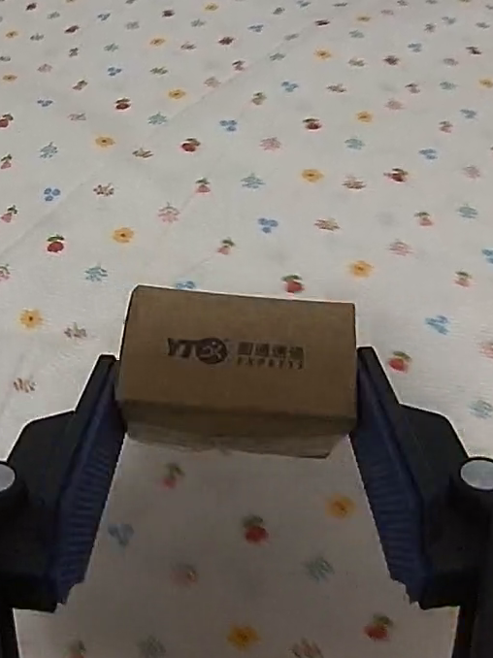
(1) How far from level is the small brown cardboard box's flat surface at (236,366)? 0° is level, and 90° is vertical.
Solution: 7°
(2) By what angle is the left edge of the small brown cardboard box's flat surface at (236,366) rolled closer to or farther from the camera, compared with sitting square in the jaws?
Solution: 1° farther
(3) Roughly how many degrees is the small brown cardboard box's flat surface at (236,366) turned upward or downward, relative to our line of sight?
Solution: 20° up
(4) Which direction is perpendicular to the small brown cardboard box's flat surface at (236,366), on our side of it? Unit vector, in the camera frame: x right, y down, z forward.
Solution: x=0.01, y=-0.39, z=-0.92
